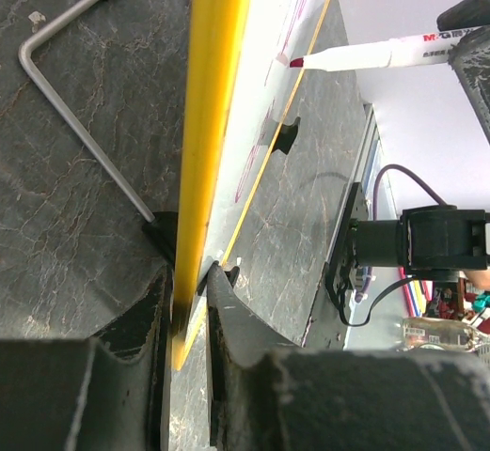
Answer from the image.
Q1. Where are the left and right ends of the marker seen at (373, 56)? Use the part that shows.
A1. (289, 65) and (475, 44)

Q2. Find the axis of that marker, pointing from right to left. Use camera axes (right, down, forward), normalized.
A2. [-0.97, -0.04, 0.24]

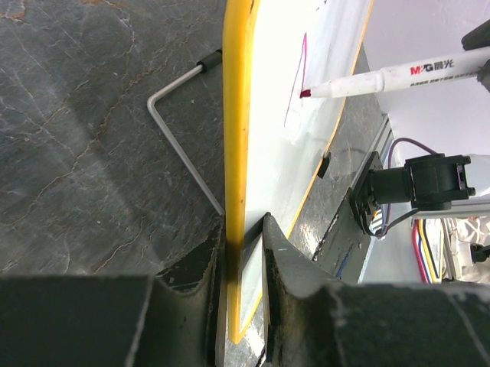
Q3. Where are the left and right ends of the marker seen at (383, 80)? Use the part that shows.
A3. (300, 95) and (489, 60)

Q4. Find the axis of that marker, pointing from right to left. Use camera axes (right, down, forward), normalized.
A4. [-0.93, 0.09, 0.35]

